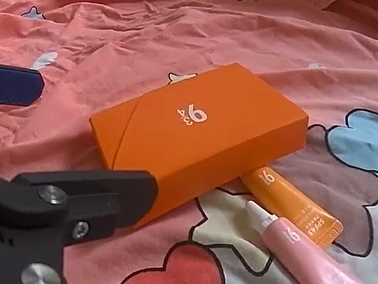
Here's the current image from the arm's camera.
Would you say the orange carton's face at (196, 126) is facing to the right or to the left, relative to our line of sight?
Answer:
Left
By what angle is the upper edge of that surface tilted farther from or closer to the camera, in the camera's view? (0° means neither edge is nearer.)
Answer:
Farther by 51 degrees
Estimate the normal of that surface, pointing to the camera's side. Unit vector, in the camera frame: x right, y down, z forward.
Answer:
[-0.14, -0.75, -0.65]
